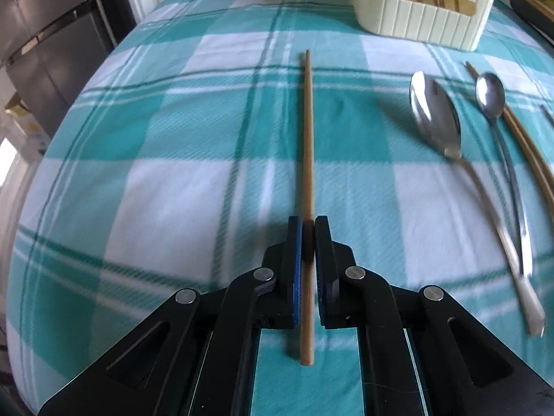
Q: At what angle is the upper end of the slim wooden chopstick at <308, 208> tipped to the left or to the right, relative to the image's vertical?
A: 0 degrees.
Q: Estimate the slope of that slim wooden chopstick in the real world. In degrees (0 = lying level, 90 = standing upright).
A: 1 degree.
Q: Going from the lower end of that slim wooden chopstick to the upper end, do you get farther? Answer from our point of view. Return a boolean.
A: True
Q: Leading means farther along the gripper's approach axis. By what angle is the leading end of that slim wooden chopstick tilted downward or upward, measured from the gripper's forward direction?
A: Up by 39 degrees.
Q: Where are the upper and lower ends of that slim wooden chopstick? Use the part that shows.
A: <308, 50> and <307, 365>
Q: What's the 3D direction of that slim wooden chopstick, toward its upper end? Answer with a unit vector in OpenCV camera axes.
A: (0.06, -0.91, 0.42)
